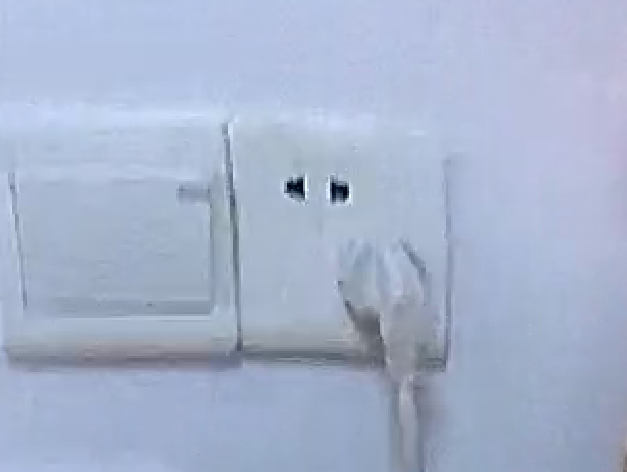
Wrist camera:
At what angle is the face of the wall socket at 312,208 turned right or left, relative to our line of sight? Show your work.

Normal (right, down, forward): (0.41, 0.20, -0.89)
Result: right by 24°

